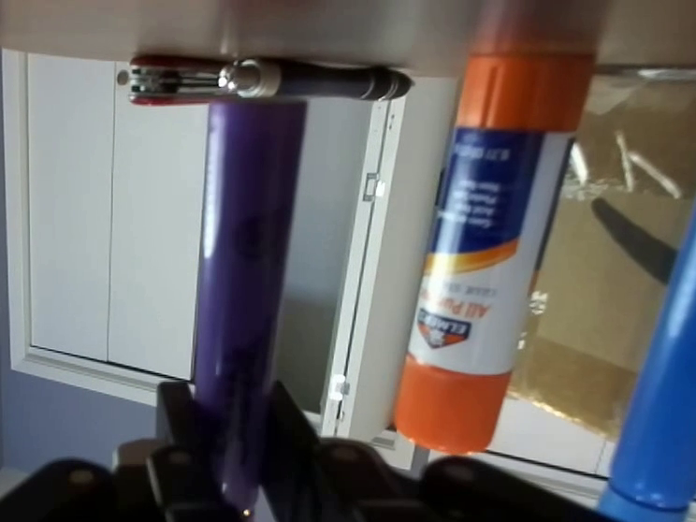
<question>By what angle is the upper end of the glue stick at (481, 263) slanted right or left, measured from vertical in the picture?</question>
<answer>Right by 12 deg.</answer>
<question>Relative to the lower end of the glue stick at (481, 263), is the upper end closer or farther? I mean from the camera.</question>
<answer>Closer.</answer>
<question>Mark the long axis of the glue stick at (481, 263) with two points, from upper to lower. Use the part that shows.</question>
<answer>(527, 54) and (440, 451)</answer>
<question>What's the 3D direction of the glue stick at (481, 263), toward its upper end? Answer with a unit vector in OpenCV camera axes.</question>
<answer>(0.12, -0.97, -0.23)</answer>
